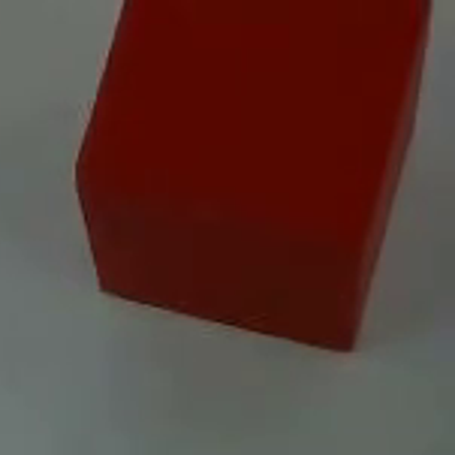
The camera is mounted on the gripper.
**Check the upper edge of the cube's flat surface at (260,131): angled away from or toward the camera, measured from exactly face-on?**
away

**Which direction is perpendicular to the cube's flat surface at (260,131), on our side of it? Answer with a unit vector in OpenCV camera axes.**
(-0.06, -0.41, -0.91)

